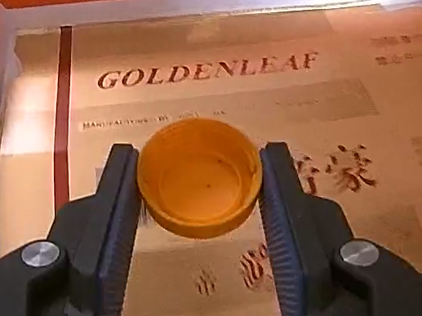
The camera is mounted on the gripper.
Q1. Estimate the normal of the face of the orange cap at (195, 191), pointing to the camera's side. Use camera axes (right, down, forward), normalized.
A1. x=0.03, y=-0.38, z=-0.92

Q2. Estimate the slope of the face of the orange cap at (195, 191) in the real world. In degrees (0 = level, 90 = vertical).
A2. 8°.

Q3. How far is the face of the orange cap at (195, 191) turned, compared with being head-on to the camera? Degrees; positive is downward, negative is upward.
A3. -19

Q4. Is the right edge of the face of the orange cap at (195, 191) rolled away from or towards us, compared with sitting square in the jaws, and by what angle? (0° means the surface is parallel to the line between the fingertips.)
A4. 0°.

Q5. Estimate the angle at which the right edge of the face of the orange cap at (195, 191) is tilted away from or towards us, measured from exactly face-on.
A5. 0°.

